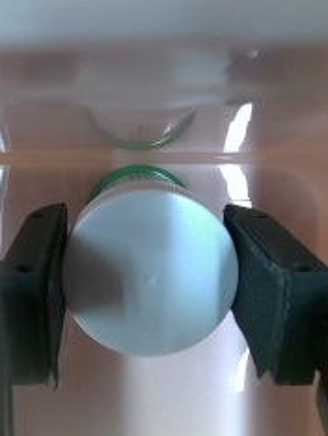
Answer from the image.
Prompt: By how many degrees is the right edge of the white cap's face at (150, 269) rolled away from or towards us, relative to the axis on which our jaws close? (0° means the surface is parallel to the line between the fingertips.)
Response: 0 deg

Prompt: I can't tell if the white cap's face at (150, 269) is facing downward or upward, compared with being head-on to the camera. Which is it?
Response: downward

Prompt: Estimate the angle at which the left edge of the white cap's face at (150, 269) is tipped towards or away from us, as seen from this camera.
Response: 7 deg towards us

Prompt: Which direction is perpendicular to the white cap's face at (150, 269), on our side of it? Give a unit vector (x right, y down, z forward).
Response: [0.14, 0.23, -0.96]

